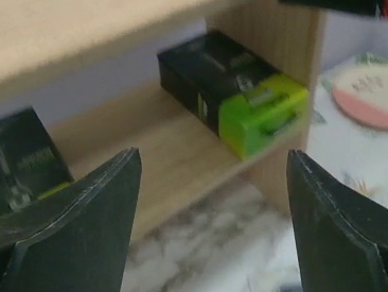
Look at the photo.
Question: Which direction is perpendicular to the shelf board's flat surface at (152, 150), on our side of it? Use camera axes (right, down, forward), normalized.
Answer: x=-0.07, y=-0.67, z=-0.74

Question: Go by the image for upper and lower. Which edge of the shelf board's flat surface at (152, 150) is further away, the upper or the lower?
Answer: upper

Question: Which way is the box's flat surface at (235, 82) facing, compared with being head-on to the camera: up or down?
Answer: up

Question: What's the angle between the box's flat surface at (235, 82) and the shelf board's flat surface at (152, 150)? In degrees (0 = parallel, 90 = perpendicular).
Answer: 1°

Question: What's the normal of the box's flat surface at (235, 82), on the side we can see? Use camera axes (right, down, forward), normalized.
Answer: x=-0.07, y=-0.68, z=-0.73

